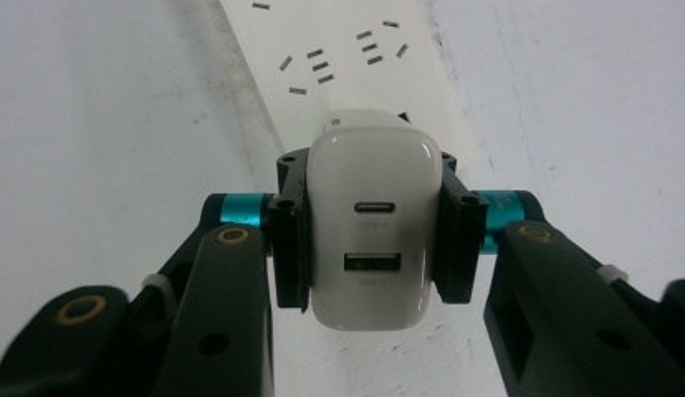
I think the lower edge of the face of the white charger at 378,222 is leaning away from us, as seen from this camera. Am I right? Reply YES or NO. YES
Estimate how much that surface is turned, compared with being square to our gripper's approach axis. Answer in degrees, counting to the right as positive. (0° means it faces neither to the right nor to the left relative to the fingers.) -2
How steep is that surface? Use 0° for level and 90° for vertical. 19°.
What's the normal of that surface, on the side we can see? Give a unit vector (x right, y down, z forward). [0.00, 0.26, -0.97]
